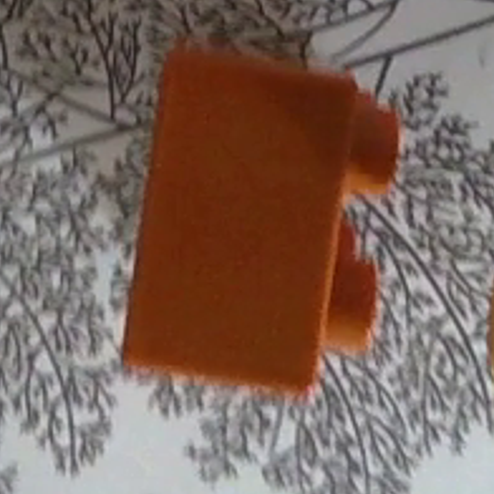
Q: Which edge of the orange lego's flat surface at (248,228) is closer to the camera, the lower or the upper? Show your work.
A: Normal (right, down, forward): [0.01, 0.26, -0.97]
Result: Upper
